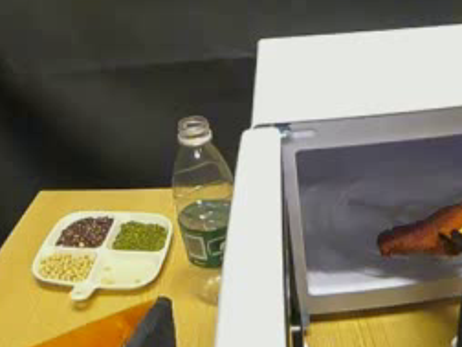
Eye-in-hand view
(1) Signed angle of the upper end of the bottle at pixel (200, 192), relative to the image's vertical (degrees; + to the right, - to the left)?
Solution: -5
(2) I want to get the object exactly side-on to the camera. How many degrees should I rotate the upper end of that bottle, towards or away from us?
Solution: turn it away from us by 14°
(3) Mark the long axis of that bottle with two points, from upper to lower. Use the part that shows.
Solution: (195, 116) and (208, 267)
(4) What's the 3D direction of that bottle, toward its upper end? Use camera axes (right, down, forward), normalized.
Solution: [-0.06, -0.98, -0.21]
